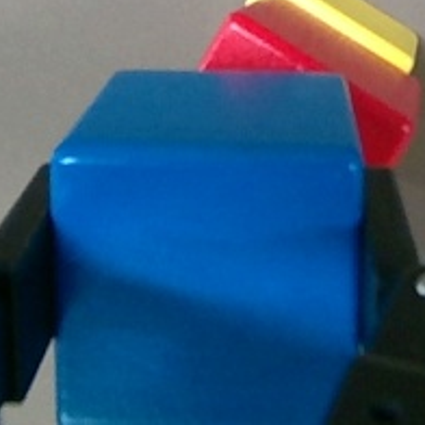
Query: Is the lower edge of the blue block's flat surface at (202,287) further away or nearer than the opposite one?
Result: further away
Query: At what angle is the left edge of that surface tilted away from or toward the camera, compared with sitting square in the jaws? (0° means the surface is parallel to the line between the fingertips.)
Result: 4 degrees away
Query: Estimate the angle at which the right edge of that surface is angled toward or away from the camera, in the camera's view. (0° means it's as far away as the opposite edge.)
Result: 9 degrees toward
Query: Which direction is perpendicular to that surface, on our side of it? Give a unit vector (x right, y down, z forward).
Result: x=-0.13, y=0.40, z=-0.91
